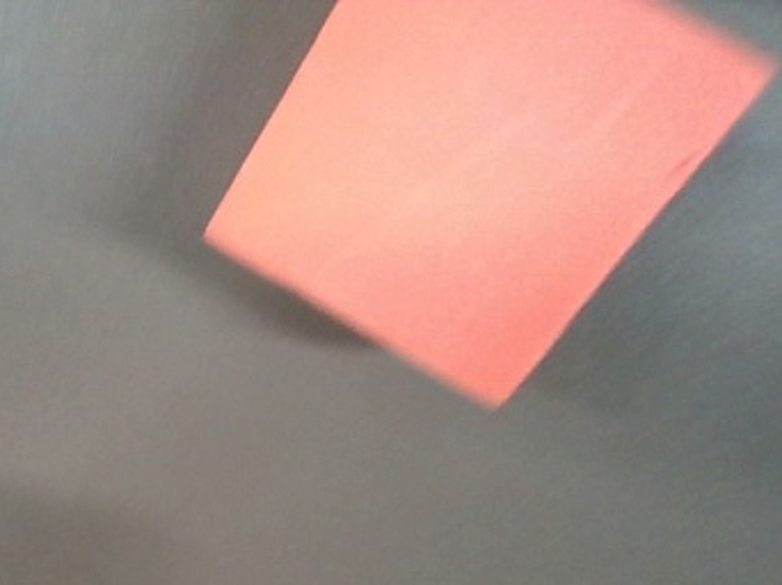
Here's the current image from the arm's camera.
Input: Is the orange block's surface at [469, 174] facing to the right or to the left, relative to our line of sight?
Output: Right
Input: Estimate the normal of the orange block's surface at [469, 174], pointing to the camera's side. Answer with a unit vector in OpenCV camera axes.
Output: (0.10, 0.13, -0.99)
